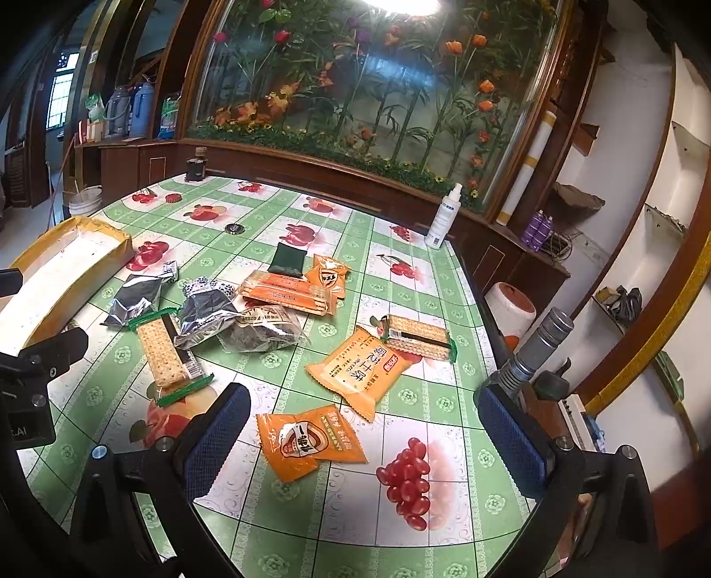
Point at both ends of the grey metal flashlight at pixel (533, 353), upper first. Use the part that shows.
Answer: (565, 312) and (498, 391)
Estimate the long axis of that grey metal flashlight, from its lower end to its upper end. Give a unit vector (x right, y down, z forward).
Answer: (0.32, -0.80, -0.51)
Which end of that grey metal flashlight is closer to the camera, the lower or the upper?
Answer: upper
